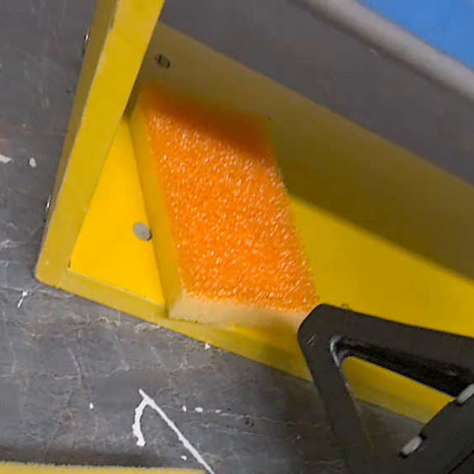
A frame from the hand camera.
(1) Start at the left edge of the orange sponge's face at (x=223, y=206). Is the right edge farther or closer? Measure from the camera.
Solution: Farther
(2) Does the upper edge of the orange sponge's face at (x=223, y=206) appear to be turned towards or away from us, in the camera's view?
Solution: Away
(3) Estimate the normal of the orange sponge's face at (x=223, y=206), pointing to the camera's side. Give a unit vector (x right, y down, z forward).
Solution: [0.49, -0.65, -0.58]
